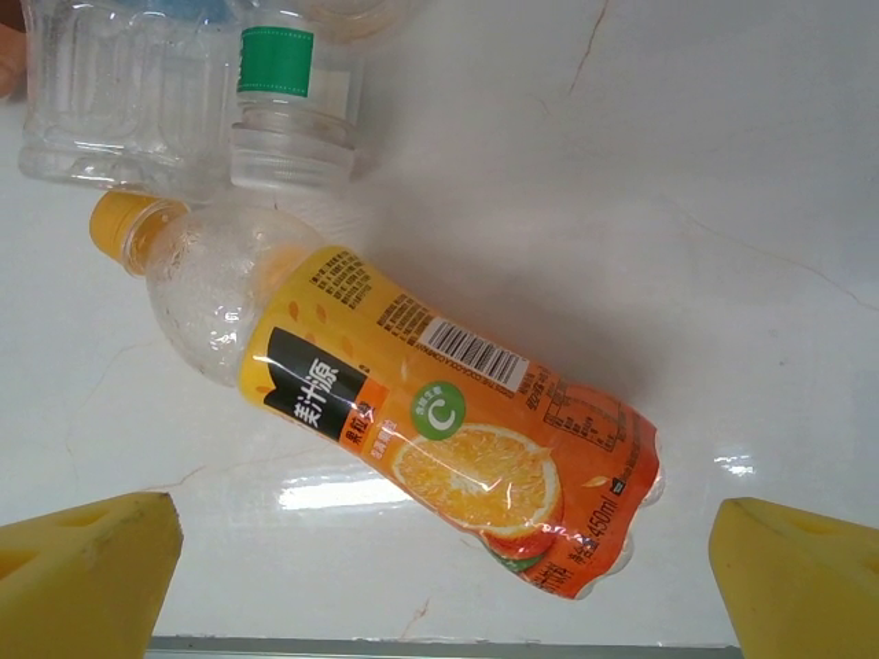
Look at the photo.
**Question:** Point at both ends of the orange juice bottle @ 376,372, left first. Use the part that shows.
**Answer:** 100,201 and 637,533

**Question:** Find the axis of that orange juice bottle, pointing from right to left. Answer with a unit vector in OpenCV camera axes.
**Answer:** (-0.85, -0.50, 0.14)

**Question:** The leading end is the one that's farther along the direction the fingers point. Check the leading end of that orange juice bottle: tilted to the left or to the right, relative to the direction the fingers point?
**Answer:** To the left

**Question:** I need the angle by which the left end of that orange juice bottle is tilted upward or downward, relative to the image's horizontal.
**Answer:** Upward by 32 deg

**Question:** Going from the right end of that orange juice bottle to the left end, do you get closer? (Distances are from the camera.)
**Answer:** No

